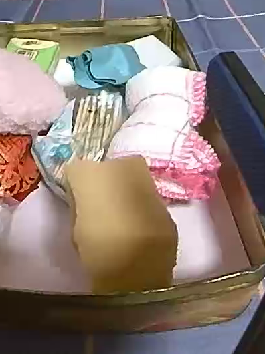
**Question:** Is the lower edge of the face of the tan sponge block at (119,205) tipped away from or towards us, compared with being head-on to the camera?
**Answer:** towards us

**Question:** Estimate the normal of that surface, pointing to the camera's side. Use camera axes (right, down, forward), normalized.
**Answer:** [-0.03, -0.73, -0.68]

